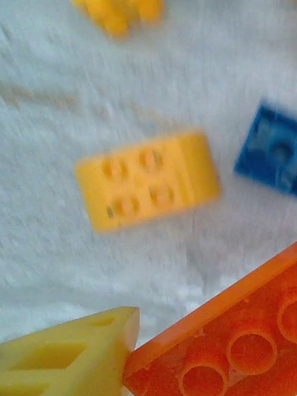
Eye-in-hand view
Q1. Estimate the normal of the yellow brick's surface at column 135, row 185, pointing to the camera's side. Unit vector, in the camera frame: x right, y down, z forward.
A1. x=-0.29, y=0.06, z=-0.95

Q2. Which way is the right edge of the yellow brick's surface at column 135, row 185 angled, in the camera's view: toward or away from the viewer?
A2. toward

